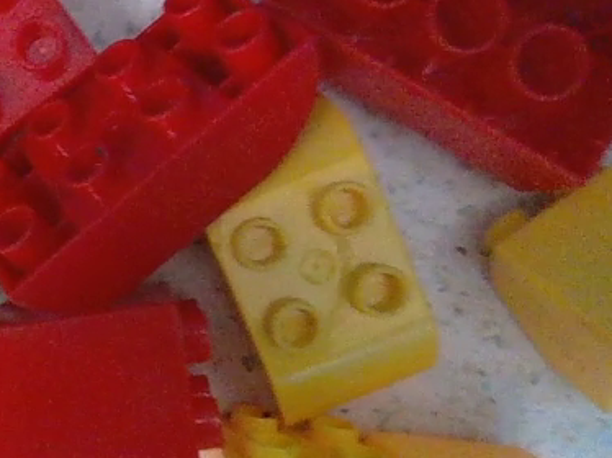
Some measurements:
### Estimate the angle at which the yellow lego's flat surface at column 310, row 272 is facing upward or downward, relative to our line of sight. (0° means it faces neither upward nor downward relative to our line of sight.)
5 degrees down

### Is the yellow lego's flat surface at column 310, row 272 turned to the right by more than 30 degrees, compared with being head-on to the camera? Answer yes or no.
no

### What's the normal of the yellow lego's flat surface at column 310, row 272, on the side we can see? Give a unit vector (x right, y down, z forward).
(0.27, 0.02, -0.96)

